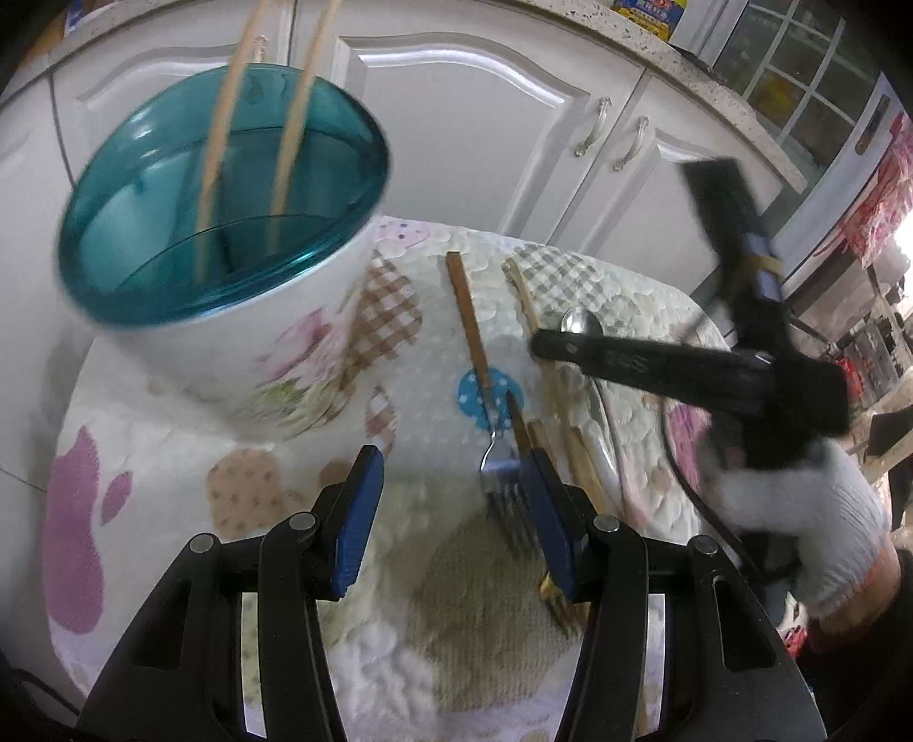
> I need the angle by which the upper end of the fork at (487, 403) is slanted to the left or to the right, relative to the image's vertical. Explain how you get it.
Ends: upper (453, 250); lower (517, 555)
Result: 12 deg left
